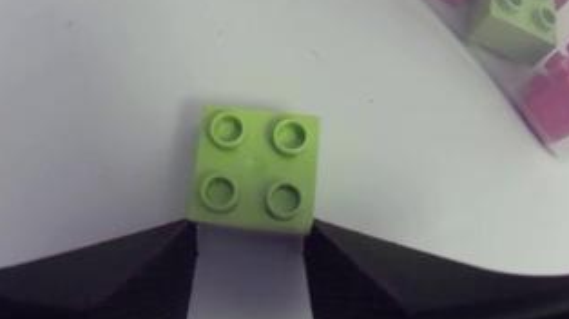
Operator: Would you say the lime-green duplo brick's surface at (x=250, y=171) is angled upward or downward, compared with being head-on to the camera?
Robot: Up
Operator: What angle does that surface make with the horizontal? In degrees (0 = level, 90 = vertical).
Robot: 5 degrees
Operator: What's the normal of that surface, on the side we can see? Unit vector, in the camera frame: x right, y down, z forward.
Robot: (0.03, -0.19, -0.98)
